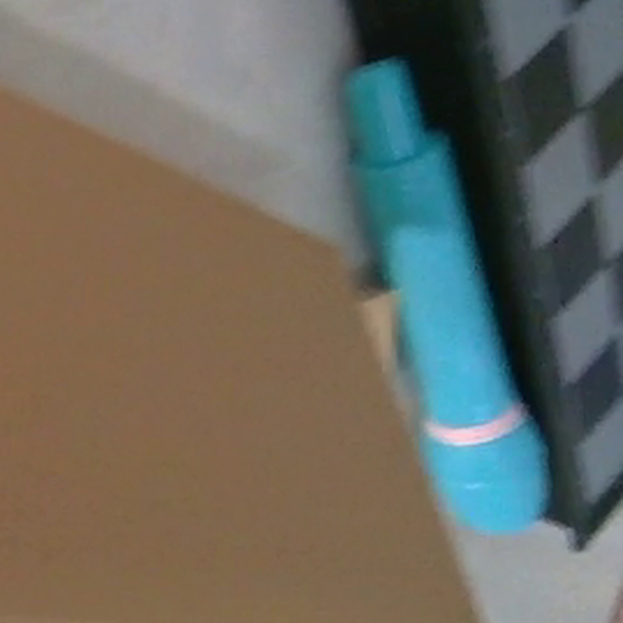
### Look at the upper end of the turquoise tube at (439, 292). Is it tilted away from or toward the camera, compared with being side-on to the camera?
Toward the camera

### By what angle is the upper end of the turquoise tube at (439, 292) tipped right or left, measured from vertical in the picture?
Left by 16 degrees

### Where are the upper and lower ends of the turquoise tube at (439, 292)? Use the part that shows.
(372, 63) and (507, 532)

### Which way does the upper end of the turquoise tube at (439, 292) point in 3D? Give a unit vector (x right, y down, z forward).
x=-0.27, y=-0.81, z=-0.53

